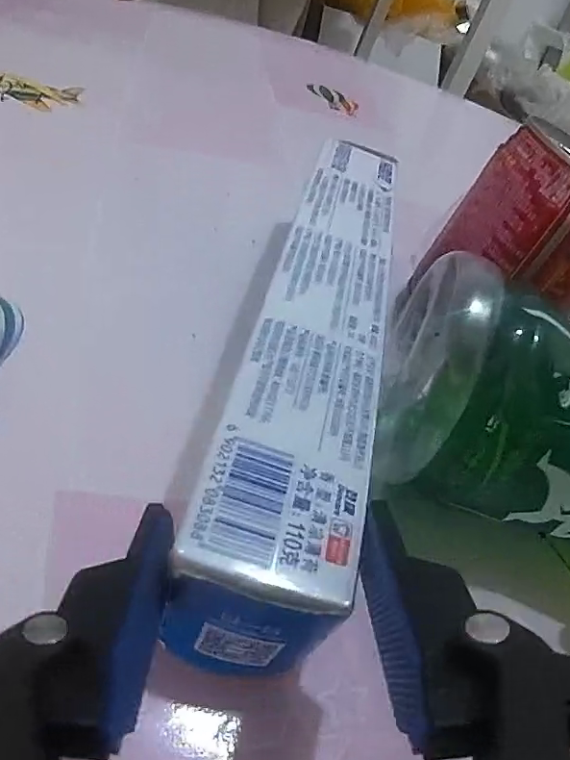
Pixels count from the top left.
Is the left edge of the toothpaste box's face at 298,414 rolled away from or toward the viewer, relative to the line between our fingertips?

toward

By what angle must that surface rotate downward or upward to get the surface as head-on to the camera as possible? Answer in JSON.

{"turn": "down", "degrees": 40}

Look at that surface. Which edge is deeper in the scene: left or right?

right

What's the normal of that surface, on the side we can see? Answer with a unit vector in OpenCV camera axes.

[0.28, -0.65, -0.71]

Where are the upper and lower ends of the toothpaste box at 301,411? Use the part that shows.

359,145 and 237,676

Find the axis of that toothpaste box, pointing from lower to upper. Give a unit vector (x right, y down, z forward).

[0.19, -0.69, 0.70]

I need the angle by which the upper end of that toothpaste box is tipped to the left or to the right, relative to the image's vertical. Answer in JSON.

{"direction": "right", "degrees": 13}

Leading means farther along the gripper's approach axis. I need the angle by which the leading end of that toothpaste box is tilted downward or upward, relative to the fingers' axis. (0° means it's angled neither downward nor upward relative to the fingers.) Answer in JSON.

{"direction": "up", "degrees": 30}

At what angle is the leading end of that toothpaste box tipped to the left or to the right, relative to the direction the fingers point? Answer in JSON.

{"direction": "right", "degrees": 14}

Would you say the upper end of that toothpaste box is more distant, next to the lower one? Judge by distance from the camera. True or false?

true

